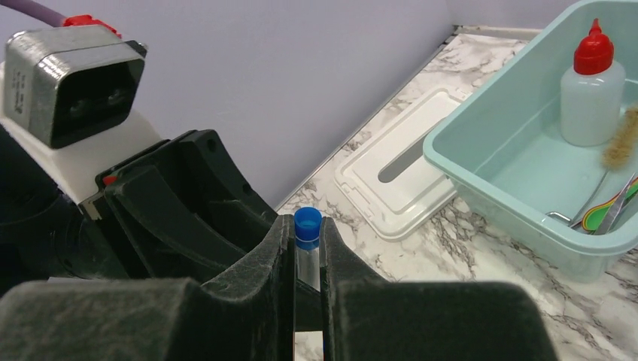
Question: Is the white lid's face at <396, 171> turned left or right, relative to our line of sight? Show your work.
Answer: Normal (right, down, forward): [-0.50, -0.58, -0.64]
Result: left

